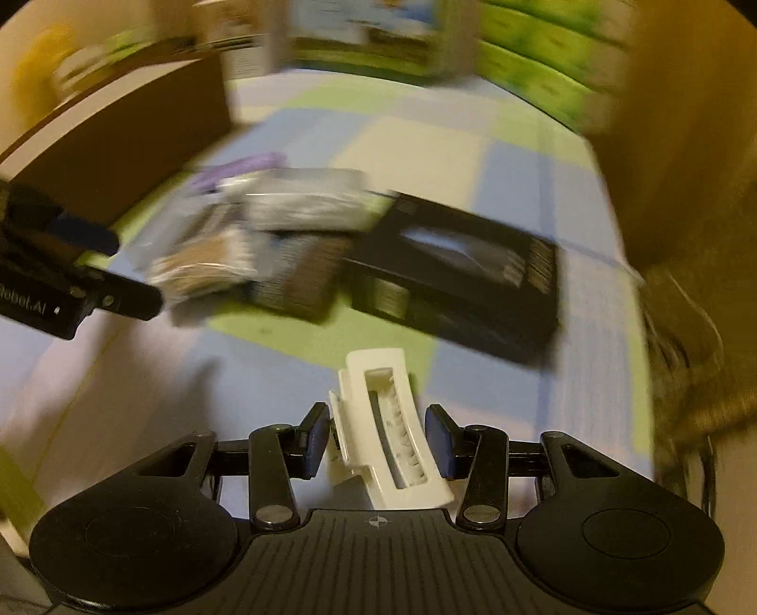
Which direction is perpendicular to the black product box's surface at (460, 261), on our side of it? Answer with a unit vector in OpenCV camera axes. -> x=0.01, y=-0.58, z=-0.82
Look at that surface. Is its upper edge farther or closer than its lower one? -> Farther
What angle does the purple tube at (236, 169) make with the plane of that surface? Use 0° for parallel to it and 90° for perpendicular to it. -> 12°
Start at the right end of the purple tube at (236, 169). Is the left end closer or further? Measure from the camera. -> Further
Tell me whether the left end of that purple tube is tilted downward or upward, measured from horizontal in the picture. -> Down
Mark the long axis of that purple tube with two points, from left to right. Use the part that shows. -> (188, 185) and (285, 155)
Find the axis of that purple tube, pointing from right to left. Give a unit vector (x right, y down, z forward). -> x=-0.98, y=0.09, z=0.18
